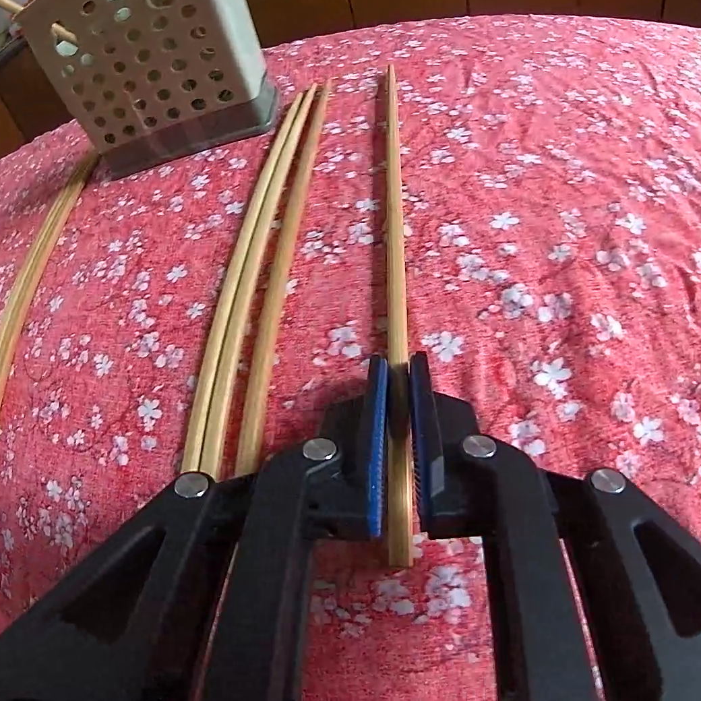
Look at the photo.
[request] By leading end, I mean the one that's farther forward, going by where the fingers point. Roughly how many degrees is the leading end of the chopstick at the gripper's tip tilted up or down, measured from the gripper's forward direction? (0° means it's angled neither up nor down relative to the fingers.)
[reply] 37° up
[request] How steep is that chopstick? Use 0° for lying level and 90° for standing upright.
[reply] 0°
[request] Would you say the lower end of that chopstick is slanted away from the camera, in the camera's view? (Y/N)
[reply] N
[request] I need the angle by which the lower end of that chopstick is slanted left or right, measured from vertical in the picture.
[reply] 1° right
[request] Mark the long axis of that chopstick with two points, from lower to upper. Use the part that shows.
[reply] x=402, y=567 and x=391, y=65
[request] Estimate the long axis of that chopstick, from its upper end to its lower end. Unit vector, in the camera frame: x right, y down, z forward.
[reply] [-0.04, 0.90, -0.44]
